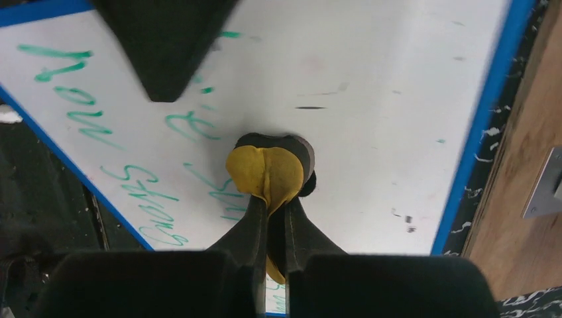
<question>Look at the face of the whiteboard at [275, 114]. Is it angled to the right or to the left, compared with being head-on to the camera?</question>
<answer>left</answer>
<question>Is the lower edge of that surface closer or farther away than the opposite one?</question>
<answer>farther away</answer>
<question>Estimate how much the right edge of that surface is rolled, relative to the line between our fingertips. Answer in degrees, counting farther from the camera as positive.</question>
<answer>-8</answer>
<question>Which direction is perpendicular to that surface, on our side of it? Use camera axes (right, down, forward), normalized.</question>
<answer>x=-0.13, y=0.67, z=-0.73</answer>
